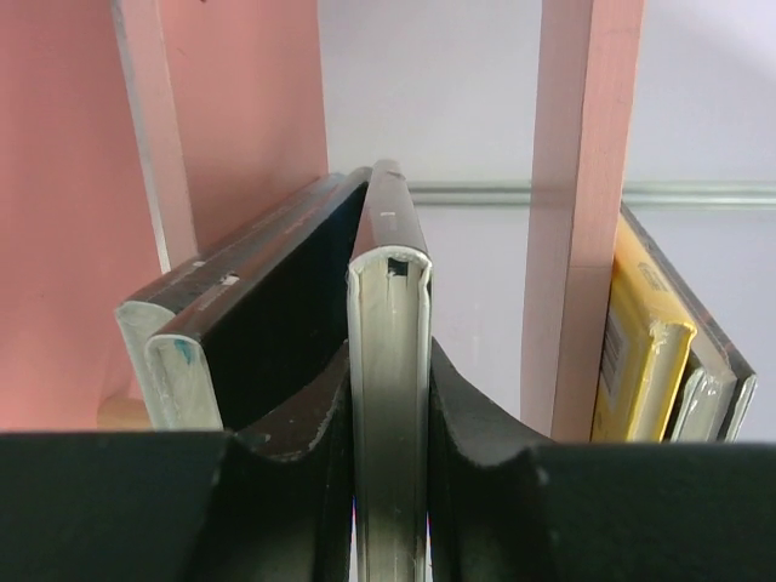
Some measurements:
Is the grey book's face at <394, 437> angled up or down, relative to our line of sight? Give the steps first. Normal (right, down, forward): [0.01, 0.23, -0.97]
Result: down
